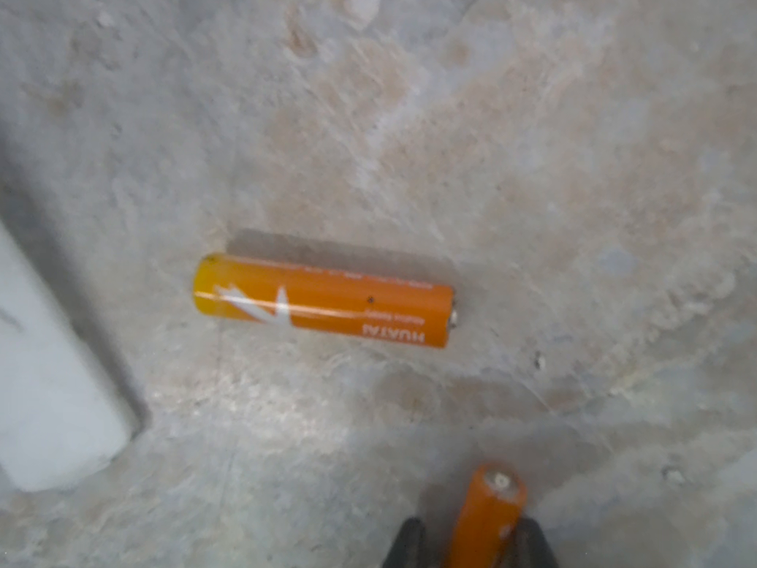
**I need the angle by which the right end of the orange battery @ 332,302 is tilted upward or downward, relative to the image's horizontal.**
Down by 8°.

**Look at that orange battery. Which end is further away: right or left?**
Left.

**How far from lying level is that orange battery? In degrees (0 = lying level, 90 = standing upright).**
0°.

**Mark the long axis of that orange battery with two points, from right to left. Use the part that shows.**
454,319 and 193,282

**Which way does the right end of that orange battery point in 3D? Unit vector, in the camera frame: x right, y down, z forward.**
(0.97, 0.14, -0.18)

